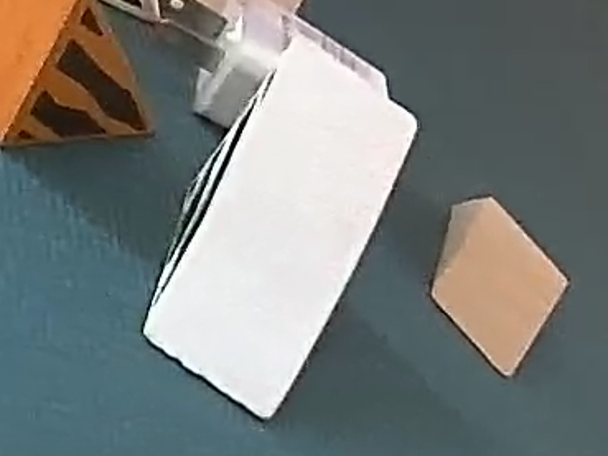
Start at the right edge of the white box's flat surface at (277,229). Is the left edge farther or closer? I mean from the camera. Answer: closer
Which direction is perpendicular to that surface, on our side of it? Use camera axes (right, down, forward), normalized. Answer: (0.32, 0.00, -0.95)
